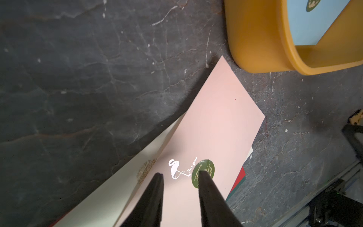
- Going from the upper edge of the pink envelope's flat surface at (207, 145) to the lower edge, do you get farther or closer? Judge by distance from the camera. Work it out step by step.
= Normal (right, down, forward): (0.45, 0.08, -0.89)
Result: Farther.
